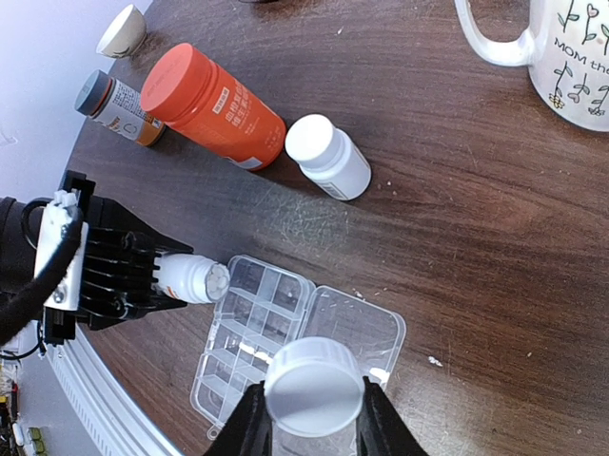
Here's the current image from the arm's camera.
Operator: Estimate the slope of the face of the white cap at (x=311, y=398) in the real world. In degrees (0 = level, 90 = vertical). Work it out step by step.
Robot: Normal (right, down, forward): [0.00, 0.09, -1.00]
Up: [-0.48, -0.23, -0.84]
Result: 35°
